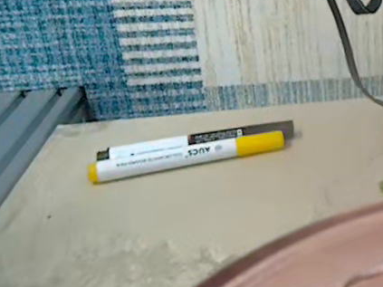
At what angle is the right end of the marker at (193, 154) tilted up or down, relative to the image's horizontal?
Up by 10 degrees
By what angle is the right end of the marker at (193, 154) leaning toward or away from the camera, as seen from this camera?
Toward the camera by 4 degrees
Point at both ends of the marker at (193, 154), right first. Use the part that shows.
(285, 138) and (88, 173)
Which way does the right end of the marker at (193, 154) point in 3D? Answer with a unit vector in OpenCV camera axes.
(0.99, -0.15, -0.07)
